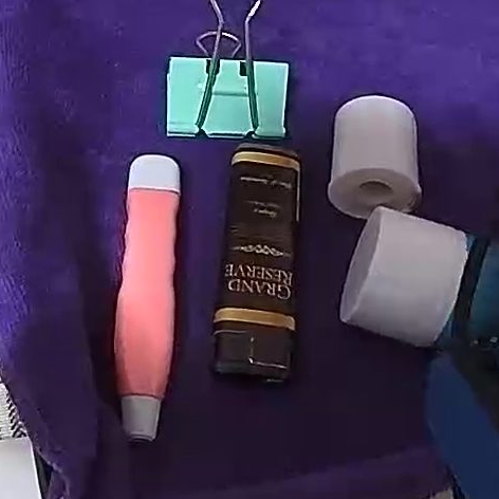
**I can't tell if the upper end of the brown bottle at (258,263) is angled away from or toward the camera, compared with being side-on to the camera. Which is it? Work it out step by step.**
Ends: upper (266,143); lower (249,382)
Axis, lower to upper (right, down, forward): [0.07, -0.88, 0.48]
Result: Away from the camera

